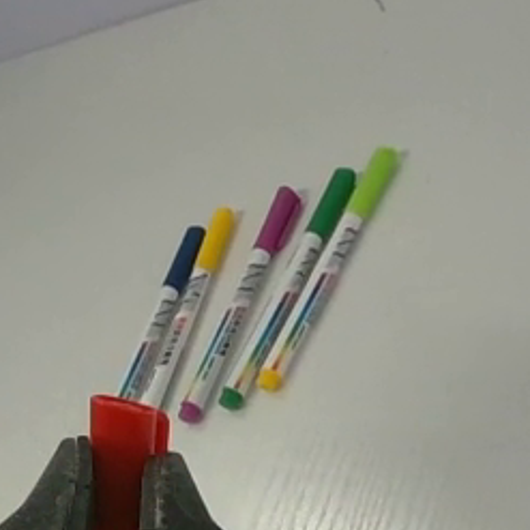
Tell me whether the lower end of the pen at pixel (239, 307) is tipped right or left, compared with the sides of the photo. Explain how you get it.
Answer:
Ends: lower (185, 421); upper (294, 190)
Result: left
